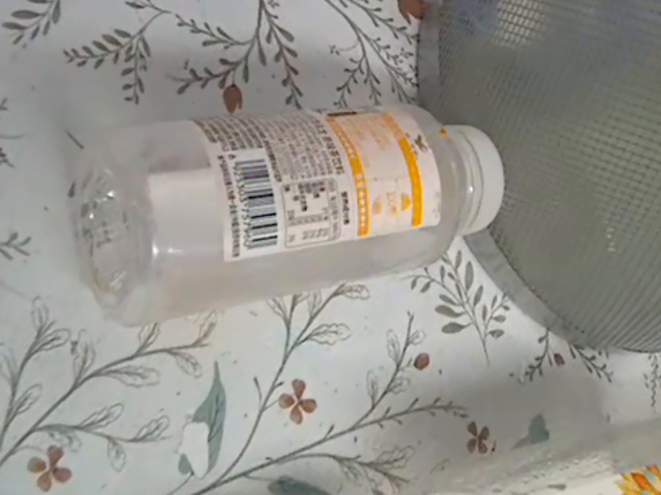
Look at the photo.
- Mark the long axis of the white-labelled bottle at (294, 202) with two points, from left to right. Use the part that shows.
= (74, 240) and (501, 167)
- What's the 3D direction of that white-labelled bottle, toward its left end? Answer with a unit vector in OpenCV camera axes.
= (-0.85, 0.16, -0.50)
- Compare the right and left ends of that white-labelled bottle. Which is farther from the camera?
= right
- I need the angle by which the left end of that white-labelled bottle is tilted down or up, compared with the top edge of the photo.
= down by 10 deg
